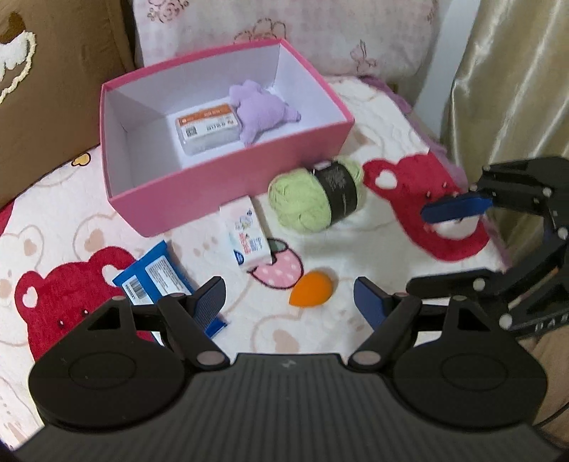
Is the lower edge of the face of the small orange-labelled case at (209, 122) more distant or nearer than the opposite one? nearer
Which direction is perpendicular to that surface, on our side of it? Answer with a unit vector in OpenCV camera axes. x=0.15, y=-0.34, z=-0.93
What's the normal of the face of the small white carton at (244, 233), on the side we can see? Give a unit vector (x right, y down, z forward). x=0.09, y=-0.35, z=-0.93
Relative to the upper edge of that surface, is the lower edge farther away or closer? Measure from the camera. closer
